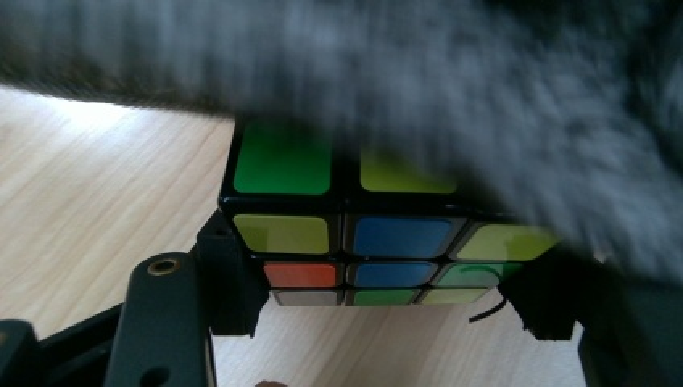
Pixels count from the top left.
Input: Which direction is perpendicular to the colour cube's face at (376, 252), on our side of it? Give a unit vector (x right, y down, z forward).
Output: (-0.02, 0.83, -0.56)
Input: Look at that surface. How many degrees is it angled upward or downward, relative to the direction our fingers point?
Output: Down by 37°.
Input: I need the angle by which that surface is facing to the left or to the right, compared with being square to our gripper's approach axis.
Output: Left by 1°.
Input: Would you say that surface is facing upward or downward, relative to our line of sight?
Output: Down.
